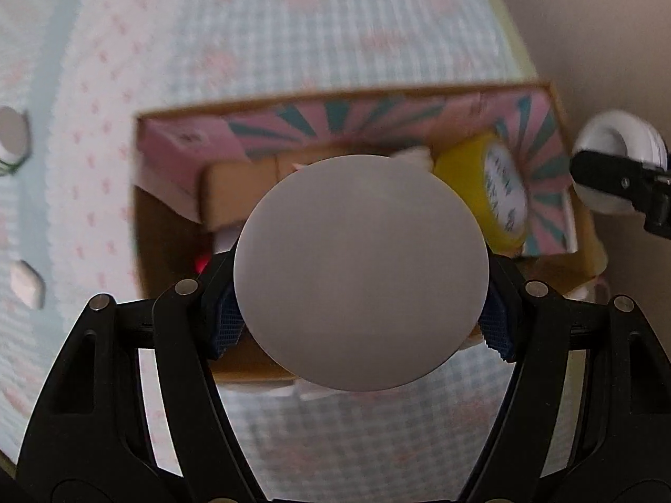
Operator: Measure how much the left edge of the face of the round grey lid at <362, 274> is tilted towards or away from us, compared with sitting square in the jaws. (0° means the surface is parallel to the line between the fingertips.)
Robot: 0°.
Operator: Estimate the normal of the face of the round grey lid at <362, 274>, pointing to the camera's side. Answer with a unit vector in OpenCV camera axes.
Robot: (-0.06, -0.17, -0.98)
